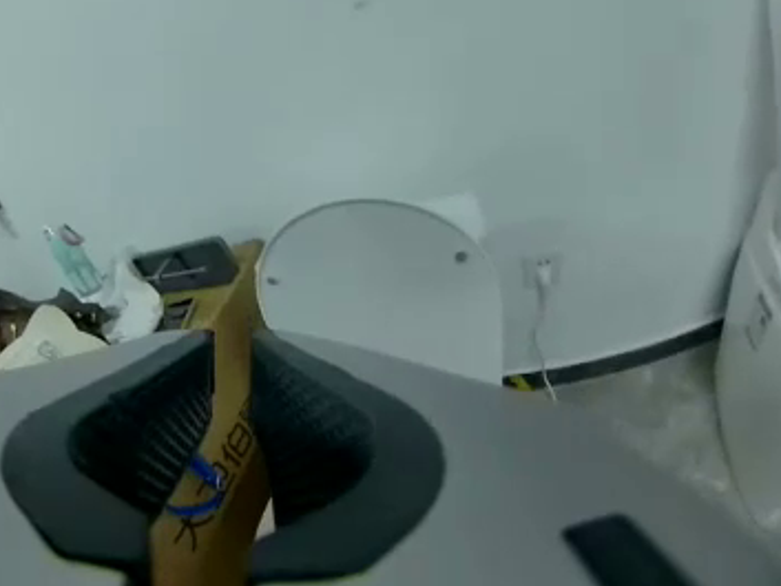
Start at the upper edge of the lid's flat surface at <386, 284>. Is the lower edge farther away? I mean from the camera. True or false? true
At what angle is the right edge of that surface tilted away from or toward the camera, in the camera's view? 8 degrees toward the camera
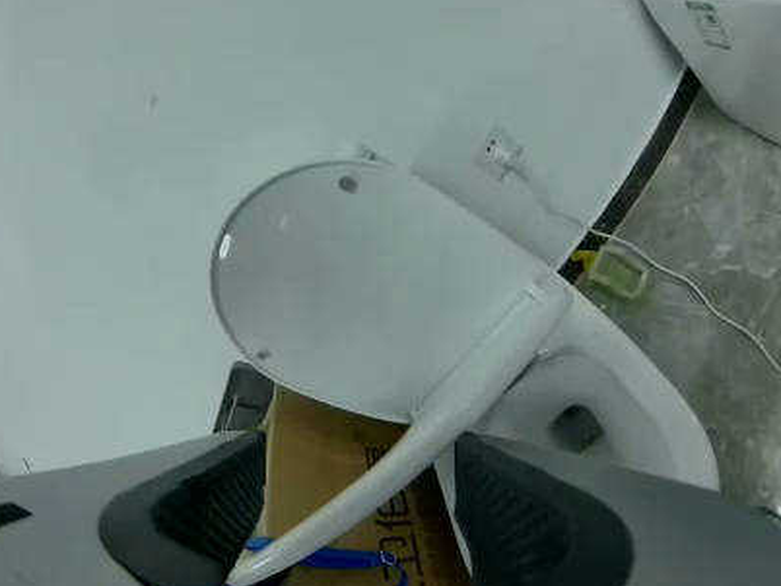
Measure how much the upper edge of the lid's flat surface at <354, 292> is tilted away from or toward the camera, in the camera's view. 31 degrees toward the camera
